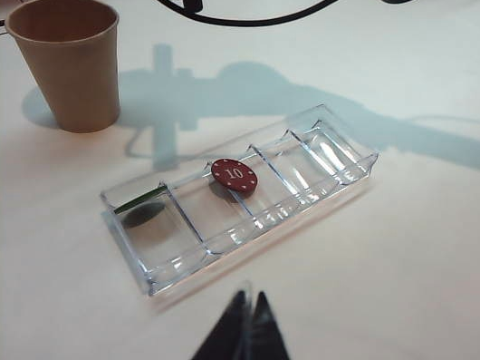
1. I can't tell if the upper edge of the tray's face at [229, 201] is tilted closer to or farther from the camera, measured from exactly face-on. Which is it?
Farther.
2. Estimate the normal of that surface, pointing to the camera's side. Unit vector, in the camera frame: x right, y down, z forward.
(0.03, -0.66, -0.75)
